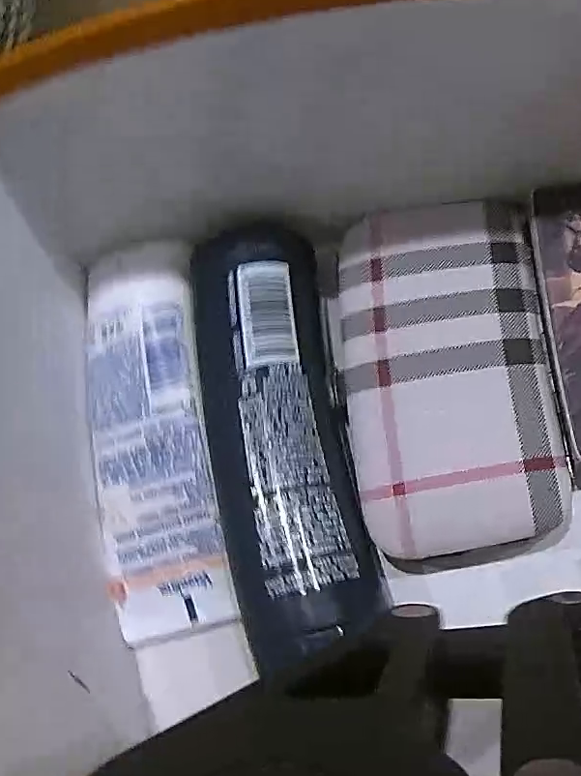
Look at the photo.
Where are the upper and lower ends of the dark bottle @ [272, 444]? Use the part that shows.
[246, 222] and [327, 661]
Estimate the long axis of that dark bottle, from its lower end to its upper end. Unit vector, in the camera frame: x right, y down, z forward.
[-0.17, -0.93, 0.34]
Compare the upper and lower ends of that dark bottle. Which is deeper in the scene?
The upper end.
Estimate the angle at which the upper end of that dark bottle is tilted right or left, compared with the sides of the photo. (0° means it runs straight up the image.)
Left by 10 degrees.
